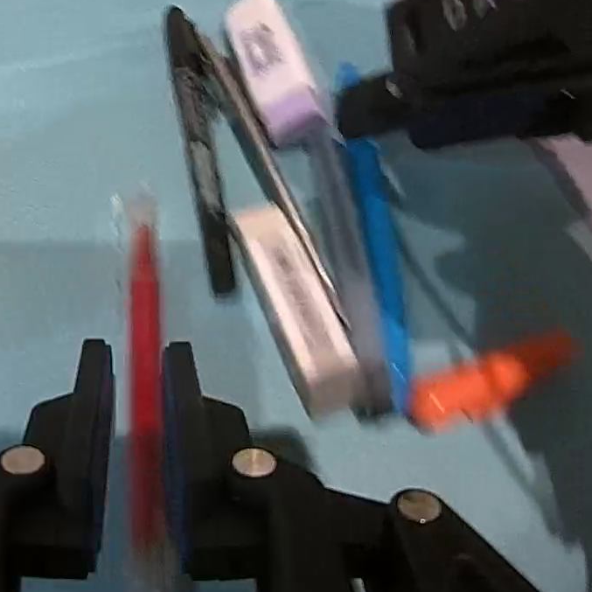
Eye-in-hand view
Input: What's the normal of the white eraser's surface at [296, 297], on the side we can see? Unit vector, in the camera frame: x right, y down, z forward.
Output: (0.17, -0.45, -0.88)
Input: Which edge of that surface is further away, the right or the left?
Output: the right edge
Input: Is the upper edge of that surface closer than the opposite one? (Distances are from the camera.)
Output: no
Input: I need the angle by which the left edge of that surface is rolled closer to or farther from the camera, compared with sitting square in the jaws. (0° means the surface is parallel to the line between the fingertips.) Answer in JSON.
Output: {"direction": "farther", "degrees": 5}
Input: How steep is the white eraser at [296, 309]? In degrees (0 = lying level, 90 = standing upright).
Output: 0°
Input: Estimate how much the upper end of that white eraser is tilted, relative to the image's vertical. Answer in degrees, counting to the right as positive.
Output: -23
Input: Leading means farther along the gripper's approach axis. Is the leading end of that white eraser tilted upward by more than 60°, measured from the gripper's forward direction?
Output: no
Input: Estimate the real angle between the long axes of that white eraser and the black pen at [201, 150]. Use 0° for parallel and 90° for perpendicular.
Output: 12°
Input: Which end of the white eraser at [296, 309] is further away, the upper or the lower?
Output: the upper end
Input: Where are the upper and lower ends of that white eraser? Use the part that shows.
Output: [251, 208] and [339, 411]
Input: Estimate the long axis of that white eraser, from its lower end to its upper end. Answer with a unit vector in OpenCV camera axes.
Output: (-0.39, -0.85, 0.35)
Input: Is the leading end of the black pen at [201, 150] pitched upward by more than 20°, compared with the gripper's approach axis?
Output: yes
